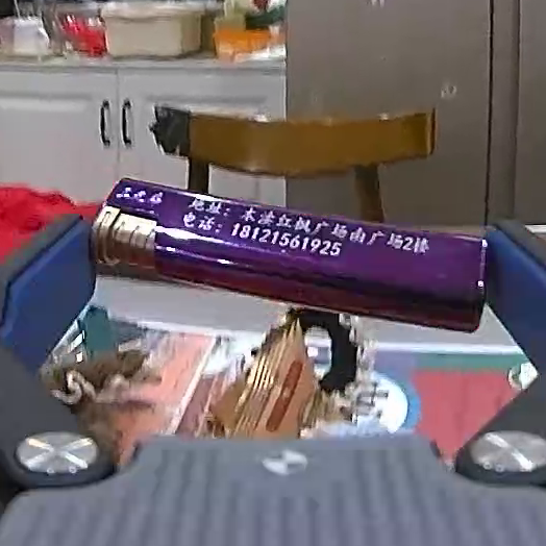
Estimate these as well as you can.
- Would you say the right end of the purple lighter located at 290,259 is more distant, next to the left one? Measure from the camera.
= no
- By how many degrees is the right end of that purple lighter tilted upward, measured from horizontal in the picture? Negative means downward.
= -13
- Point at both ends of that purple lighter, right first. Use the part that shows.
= 484,298 and 96,211
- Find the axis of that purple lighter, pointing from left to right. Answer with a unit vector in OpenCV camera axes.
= x=0.95, y=0.23, z=-0.21
